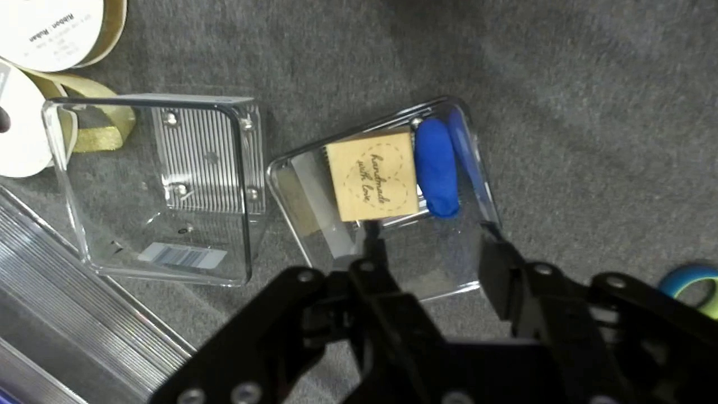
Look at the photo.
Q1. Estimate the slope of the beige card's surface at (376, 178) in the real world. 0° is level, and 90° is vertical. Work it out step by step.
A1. Normal (right, down, forward): (-0.10, 0.38, -0.92)
Up: (-0.11, 0.38, -0.92)
Result: 1 degree.

